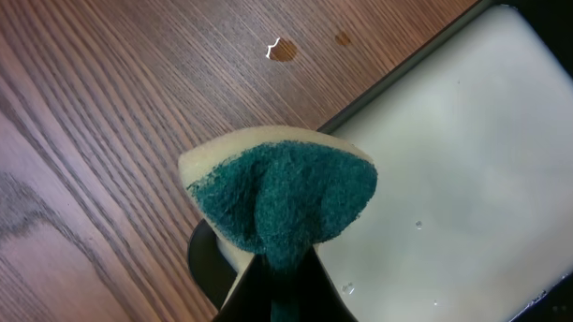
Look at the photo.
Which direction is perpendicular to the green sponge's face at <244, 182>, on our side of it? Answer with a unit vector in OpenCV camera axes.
(0.21, 0.14, -0.97)
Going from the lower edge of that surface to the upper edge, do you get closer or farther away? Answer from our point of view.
closer
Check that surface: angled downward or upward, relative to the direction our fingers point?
upward
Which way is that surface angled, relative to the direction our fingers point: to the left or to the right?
to the right
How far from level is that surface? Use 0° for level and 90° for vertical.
15°
